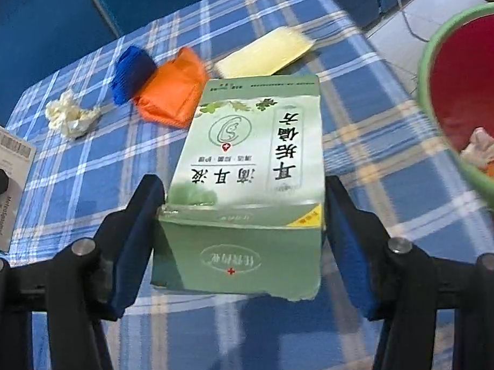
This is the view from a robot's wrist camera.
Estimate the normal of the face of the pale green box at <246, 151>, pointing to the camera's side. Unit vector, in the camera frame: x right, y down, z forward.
[-0.18, -0.55, -0.81]

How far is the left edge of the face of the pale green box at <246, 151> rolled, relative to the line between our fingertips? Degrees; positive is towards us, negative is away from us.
-11

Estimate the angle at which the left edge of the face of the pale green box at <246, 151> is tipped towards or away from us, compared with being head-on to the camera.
13° away

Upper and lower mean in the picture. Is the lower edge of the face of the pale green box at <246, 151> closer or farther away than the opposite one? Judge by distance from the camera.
closer

